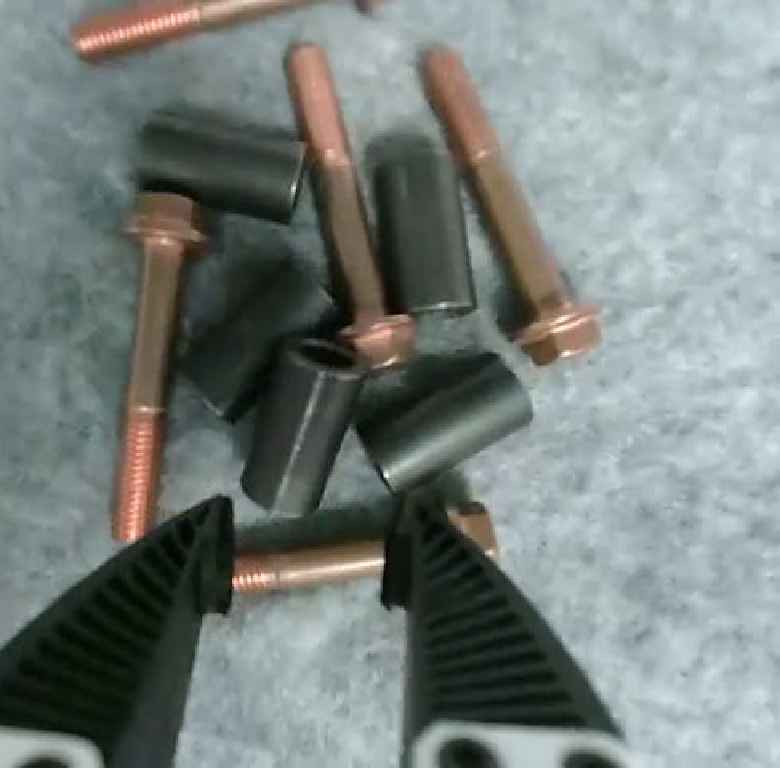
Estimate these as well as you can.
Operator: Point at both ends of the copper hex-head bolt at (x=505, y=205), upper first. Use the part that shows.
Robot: (x=435, y=47) and (x=572, y=356)
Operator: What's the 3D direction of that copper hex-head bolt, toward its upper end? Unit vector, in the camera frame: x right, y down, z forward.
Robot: [-0.36, -0.93, 0.12]
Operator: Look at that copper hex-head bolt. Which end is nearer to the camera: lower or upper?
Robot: Lower
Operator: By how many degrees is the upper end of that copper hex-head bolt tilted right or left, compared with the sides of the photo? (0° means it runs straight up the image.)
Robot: 24° left
